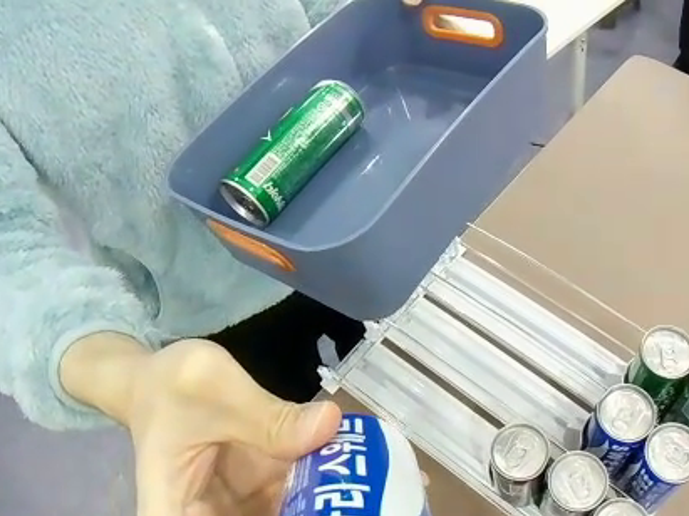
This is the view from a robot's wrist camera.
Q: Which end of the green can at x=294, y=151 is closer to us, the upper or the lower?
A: The lower end
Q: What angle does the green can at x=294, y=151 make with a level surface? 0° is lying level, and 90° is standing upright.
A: 1 degree
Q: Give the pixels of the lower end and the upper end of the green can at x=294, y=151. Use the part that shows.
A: x=238, y=213 and x=353, y=90
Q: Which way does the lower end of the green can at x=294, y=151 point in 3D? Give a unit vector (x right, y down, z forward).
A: [-0.59, 0.74, -0.32]
